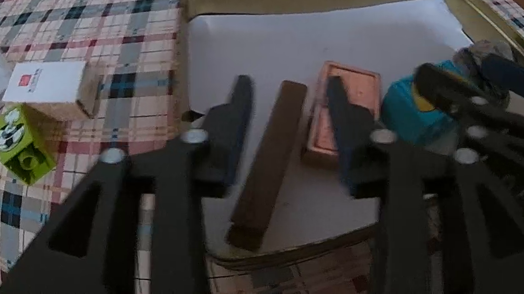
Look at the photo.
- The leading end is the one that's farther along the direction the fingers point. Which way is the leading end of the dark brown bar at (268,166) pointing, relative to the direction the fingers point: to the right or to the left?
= Right.
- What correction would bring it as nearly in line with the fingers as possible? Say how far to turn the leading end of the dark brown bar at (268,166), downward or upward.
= Turn it 16° down.
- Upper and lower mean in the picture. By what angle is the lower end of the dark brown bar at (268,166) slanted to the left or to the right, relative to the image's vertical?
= 19° left.
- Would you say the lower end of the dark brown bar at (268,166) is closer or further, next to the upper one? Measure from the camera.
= Closer.
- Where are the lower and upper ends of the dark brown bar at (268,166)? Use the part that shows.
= (239,247) and (297,82)
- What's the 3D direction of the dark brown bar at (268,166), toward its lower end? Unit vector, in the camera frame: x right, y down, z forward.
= [-0.31, 0.82, -0.49]
